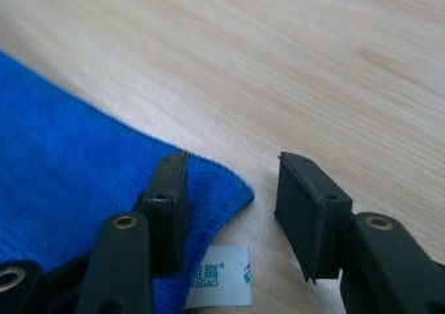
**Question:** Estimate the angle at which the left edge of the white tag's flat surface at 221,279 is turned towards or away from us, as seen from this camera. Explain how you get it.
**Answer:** Normal (right, down, forward): x=0.00, y=-0.38, z=-0.93
Result: 0°

